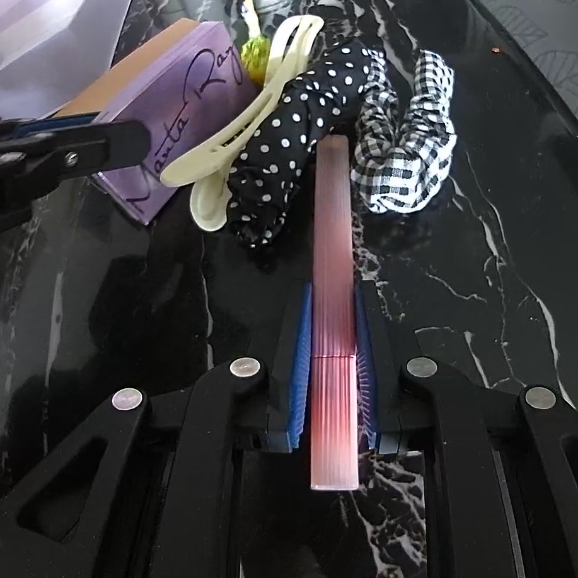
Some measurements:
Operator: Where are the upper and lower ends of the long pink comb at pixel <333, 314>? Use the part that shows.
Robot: <332, 135> and <334, 490>
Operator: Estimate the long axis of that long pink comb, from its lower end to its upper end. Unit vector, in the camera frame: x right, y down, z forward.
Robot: (0.06, -0.90, 0.43)
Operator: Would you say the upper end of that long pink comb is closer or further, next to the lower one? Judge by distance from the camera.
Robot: Further
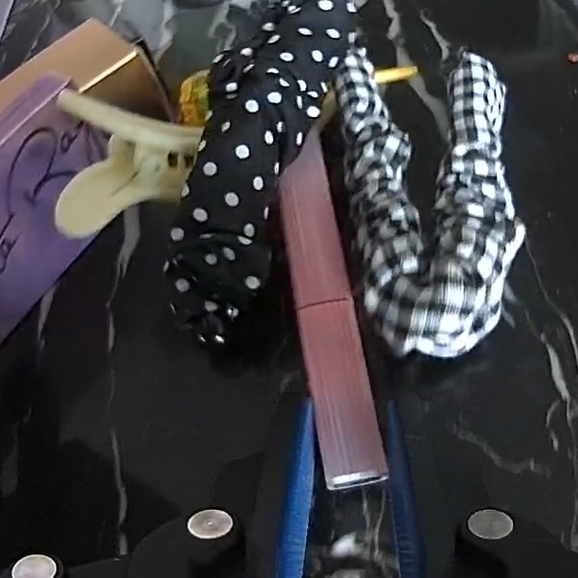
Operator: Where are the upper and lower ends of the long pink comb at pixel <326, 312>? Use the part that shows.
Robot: <292, 139> and <361, 485>
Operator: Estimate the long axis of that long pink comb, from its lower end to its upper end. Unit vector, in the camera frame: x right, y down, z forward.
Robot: (-0.15, -0.89, 0.43)
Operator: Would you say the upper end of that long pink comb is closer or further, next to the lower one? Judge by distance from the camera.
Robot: Further
